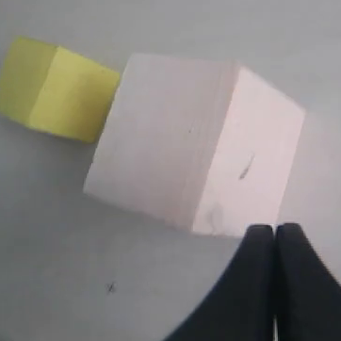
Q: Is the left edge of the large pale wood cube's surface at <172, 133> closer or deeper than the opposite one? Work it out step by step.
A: Normal (right, down, forward): (-0.64, -0.19, -0.75)
Result: deeper
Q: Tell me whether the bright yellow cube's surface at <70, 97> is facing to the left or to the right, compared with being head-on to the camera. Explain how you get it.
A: Normal (right, down, forward): (0.68, 0.29, -0.67)
Result: right
